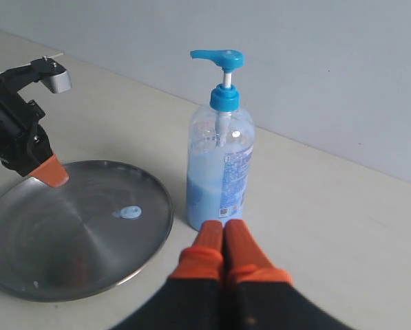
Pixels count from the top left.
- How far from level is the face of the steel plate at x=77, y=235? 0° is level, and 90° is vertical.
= 0°
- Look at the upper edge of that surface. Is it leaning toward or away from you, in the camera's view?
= Away from me
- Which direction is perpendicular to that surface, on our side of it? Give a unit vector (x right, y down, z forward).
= [0.06, -0.77, -0.64]
